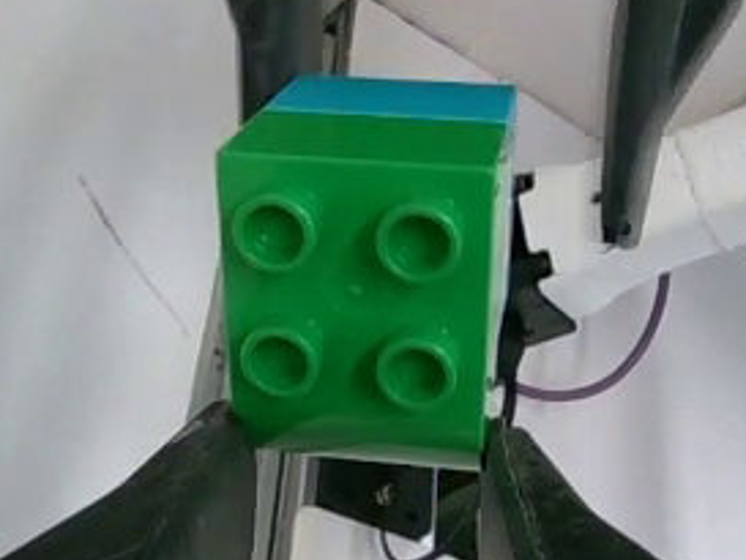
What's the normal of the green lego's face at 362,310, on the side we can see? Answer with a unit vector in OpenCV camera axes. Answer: [-0.18, 0.42, -0.89]
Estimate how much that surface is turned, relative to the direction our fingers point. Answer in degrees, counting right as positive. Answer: -9
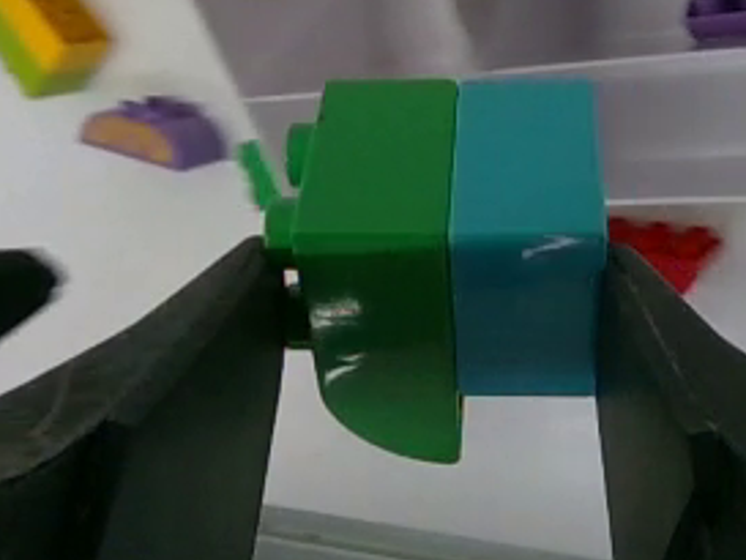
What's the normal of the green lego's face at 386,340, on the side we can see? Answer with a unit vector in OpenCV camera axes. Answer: [-0.12, 0.68, -0.72]
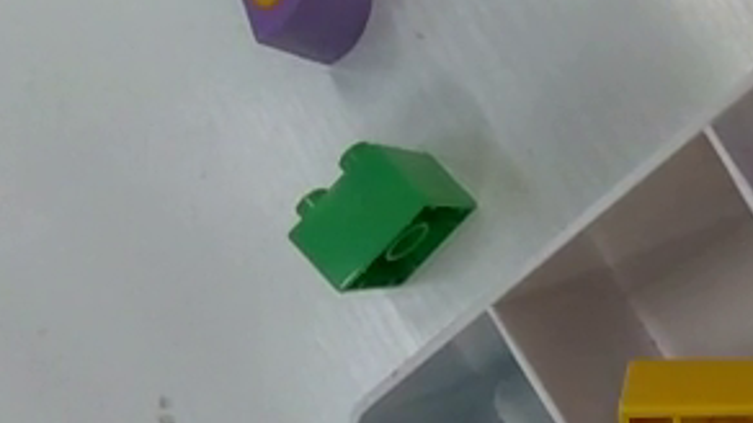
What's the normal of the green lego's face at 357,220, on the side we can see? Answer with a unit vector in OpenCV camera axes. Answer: [-0.43, 0.00, -0.90]
